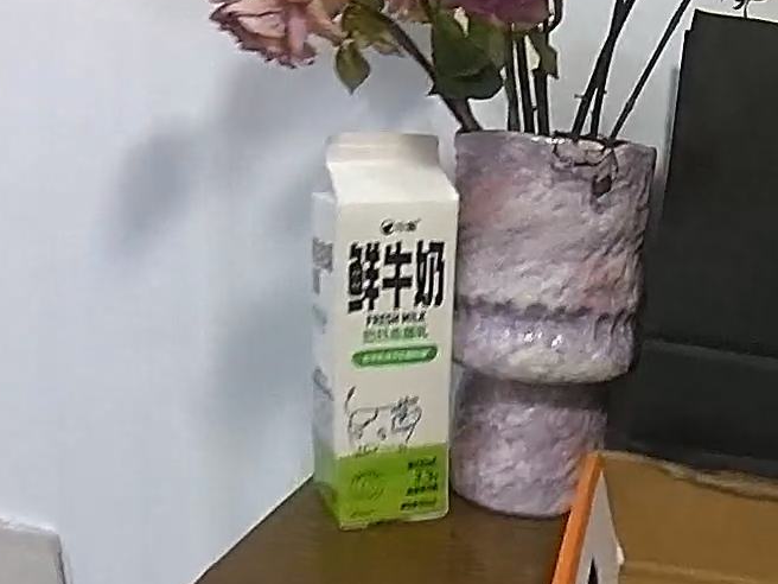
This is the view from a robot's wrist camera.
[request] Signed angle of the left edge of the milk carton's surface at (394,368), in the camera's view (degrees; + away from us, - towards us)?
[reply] -17
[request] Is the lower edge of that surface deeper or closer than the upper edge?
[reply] Deeper.
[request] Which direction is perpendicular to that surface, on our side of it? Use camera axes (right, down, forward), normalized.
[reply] x=0.27, y=0.17, z=-0.95
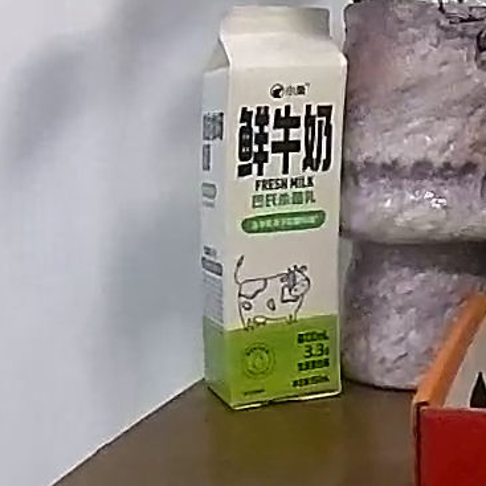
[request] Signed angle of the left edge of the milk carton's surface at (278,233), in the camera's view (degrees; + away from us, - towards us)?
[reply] -16
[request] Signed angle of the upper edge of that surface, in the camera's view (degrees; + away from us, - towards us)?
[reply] -5
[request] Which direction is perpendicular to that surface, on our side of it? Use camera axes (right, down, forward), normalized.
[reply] x=0.24, y=0.09, z=-0.97
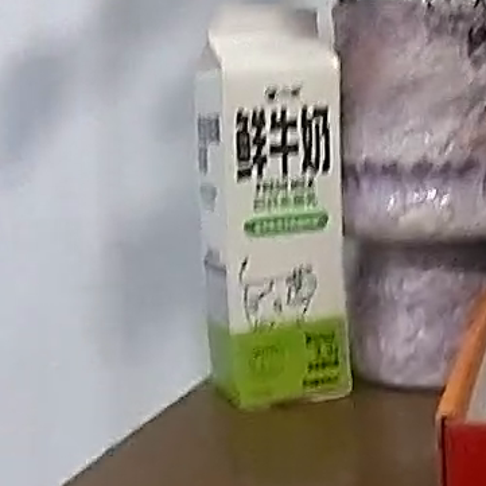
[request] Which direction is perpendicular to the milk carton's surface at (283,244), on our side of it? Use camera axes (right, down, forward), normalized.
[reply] x=0.26, y=0.10, z=-0.96
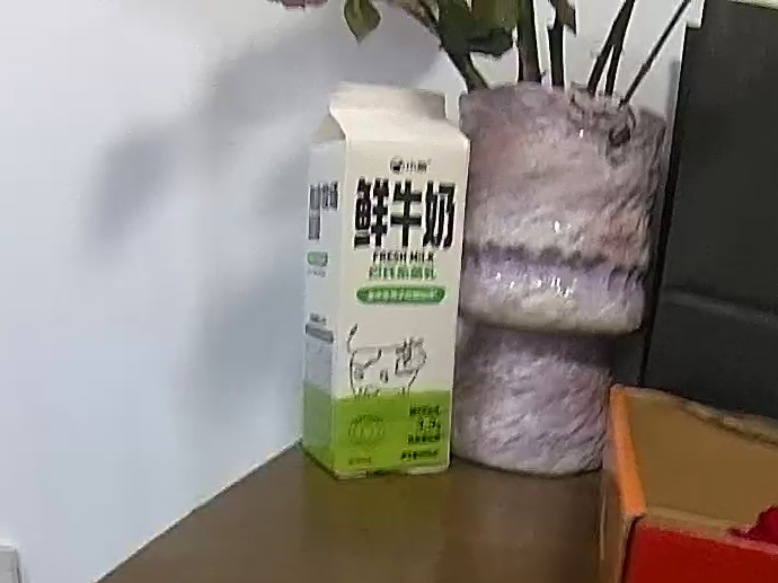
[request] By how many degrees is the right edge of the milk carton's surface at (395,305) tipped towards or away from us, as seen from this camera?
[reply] Away by 21°.
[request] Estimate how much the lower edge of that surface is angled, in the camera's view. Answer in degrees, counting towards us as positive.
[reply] -5
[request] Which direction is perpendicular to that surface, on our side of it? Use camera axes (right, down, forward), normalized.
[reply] x=0.35, y=0.07, z=-0.94
